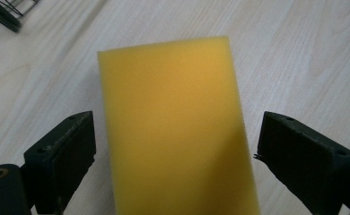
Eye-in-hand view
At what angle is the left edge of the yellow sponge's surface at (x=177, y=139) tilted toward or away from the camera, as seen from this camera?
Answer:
toward by 8°
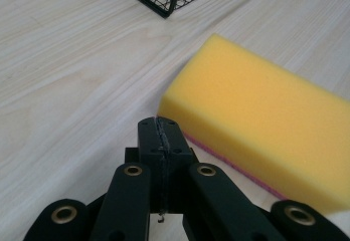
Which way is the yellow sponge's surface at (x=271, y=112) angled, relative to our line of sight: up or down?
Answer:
up
